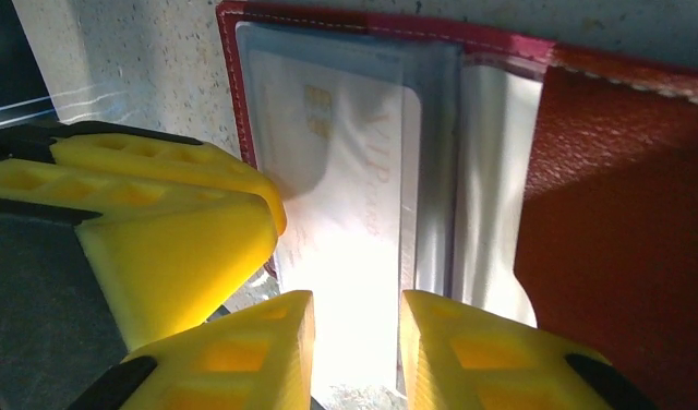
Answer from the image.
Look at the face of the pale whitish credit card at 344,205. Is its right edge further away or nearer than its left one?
nearer

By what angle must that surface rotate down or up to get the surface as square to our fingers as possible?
turn it 2° up

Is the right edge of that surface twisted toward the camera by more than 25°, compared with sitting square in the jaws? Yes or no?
yes

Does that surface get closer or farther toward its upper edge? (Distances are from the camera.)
closer

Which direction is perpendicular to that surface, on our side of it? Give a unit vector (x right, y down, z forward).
(-0.70, 0.42, -0.57)

